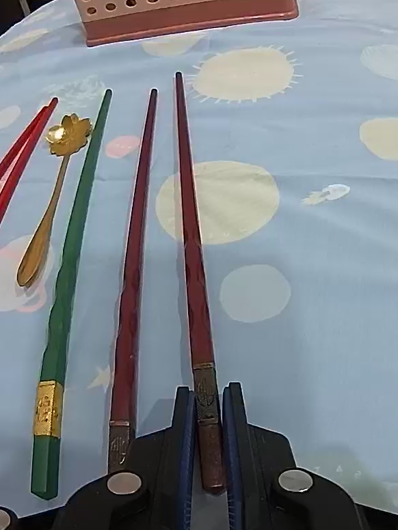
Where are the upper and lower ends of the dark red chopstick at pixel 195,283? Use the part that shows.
178,72 and 215,493

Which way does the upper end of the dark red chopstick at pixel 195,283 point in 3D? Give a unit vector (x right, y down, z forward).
(-0.07, -0.78, 0.62)

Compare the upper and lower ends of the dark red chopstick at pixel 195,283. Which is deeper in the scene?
upper

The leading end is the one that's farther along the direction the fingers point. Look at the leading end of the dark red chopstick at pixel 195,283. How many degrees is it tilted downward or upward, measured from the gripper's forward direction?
up by 41 degrees

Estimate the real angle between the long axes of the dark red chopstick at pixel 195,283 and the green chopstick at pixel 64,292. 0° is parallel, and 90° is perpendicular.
2 degrees

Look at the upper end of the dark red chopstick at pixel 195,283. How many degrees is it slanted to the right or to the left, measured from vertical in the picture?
left by 5 degrees

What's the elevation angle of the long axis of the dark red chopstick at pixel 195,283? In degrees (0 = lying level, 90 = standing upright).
1 degree

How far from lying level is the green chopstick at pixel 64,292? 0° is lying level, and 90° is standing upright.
1 degree

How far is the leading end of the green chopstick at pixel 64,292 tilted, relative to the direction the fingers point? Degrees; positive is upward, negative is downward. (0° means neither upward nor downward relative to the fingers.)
40

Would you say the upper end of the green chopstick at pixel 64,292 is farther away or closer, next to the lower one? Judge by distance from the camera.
farther away

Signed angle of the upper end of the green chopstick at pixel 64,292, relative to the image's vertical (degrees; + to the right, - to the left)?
9

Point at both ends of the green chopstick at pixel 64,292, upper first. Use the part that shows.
110,89 and 42,499

